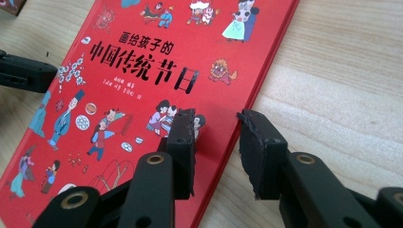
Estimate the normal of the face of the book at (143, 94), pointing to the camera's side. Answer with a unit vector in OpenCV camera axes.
(-0.39, -0.26, -0.89)
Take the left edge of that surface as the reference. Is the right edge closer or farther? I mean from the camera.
closer
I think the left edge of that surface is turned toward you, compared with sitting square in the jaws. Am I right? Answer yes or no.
no
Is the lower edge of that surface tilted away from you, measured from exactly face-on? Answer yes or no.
no
